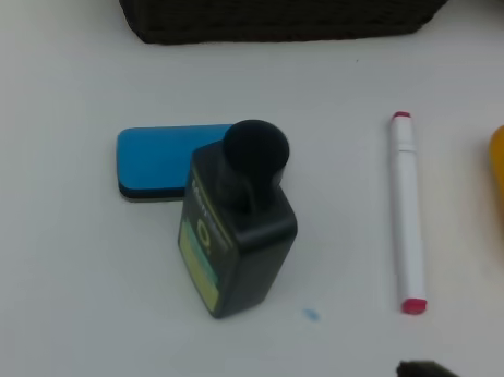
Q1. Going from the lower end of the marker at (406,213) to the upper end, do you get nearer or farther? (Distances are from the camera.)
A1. Farther

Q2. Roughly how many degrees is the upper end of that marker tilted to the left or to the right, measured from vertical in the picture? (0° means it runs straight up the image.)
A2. To the left by 4°

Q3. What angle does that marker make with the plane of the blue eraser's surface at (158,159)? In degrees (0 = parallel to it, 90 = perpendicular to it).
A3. 3°

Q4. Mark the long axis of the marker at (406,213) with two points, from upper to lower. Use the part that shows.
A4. (400,112) and (413,314)

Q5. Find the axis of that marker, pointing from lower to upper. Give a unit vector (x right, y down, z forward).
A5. [0.05, -0.84, 0.54]

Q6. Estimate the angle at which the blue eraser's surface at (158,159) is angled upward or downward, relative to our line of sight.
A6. Upward by 31°

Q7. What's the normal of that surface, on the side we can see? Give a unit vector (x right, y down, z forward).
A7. [0.20, -0.47, -0.86]

